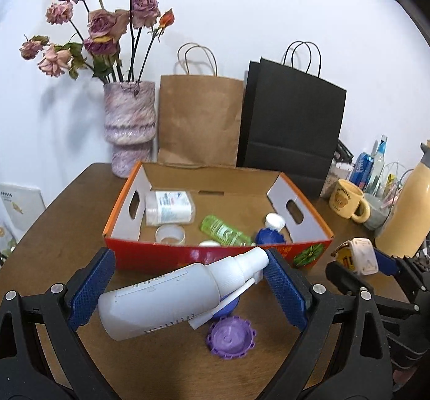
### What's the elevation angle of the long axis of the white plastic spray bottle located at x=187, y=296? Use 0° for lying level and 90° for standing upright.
4 deg

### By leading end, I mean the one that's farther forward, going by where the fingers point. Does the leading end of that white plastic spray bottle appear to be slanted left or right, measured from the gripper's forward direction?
right

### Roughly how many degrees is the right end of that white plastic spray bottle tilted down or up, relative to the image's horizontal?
up by 22 deg

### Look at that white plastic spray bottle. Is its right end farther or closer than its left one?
farther

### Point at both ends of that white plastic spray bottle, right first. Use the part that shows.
x=268, y=256 and x=101, y=323

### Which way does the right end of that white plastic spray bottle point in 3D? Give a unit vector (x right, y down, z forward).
x=0.84, y=-0.25, z=0.48

